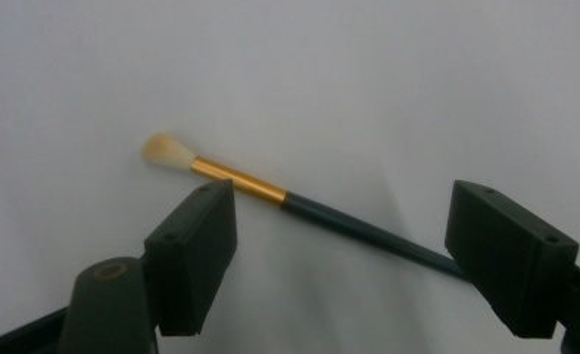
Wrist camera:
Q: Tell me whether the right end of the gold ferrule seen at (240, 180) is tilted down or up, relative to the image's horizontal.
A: down
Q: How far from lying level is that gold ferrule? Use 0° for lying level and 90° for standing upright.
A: 5°
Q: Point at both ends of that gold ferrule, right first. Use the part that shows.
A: (284, 198) and (193, 161)
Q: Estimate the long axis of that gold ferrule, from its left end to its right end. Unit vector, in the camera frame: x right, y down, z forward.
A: x=0.92, y=0.38, z=-0.07
